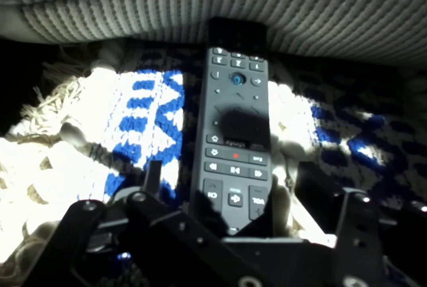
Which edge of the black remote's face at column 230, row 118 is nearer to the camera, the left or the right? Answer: left
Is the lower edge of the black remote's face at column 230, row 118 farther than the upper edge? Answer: no
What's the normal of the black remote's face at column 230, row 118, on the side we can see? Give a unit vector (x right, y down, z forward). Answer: [0.21, -0.44, -0.87]
